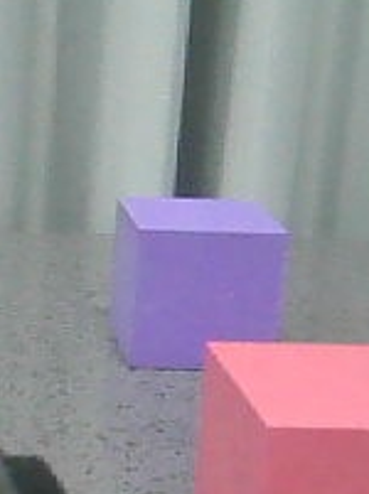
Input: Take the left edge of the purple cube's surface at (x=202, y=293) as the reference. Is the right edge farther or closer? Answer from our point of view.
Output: Farther.
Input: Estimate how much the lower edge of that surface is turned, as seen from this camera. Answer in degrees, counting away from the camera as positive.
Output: 20
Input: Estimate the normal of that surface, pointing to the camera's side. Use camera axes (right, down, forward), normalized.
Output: [0.22, 0.30, -0.93]
